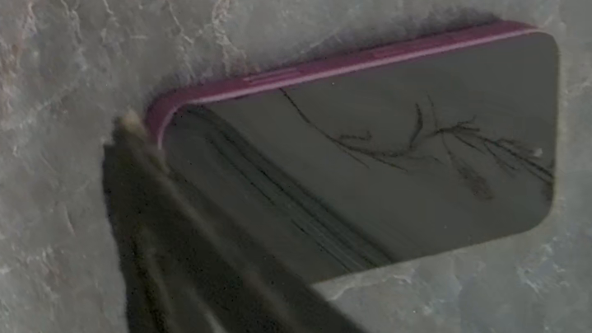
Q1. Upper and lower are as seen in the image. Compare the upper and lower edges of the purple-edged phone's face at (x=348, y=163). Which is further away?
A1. Lower.

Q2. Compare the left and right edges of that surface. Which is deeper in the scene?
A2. Right.

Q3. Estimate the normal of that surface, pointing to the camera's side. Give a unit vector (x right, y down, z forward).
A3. x=0.67, y=0.45, z=-0.59

